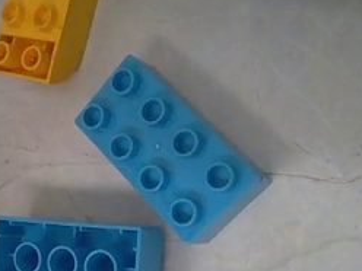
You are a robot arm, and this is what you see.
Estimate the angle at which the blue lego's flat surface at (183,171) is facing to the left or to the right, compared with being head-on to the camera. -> To the left by 21°
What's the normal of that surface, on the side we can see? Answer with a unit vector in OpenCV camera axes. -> x=-0.36, y=-0.15, z=-0.92
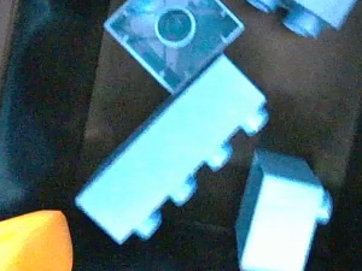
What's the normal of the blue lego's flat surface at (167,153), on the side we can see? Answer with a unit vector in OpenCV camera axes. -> x=-0.06, y=0.23, z=-0.97
